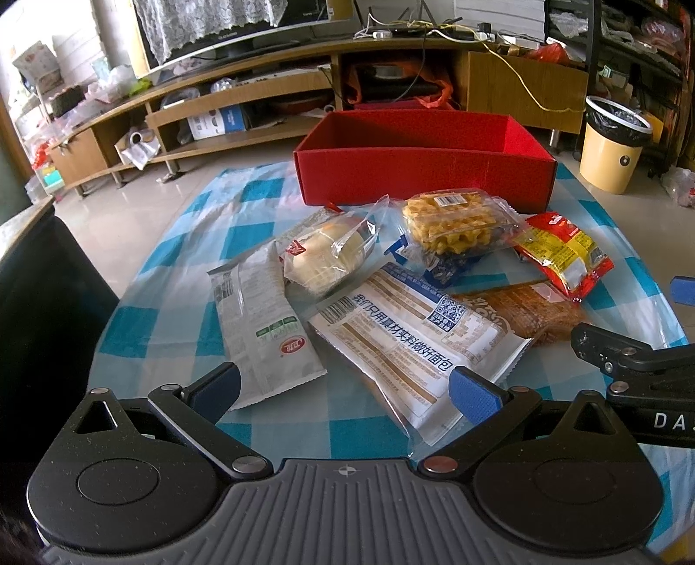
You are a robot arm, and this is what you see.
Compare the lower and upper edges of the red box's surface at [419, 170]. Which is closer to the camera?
Upper
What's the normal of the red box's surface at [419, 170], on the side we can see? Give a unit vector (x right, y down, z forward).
x=-0.19, y=0.64, z=-0.75
